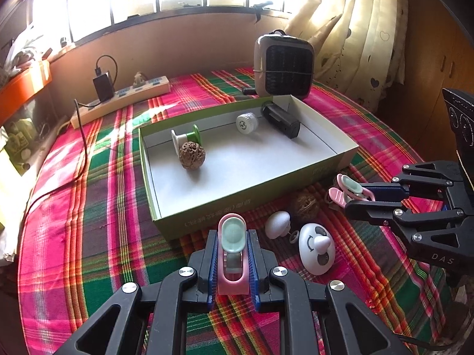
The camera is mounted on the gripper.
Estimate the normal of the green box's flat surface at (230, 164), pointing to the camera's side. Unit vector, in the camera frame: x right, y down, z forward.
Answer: (0.03, -0.66, -0.75)
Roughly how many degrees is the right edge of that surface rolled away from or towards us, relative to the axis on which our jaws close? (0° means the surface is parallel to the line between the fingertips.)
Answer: 0°.
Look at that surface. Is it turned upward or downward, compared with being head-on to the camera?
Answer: Up.
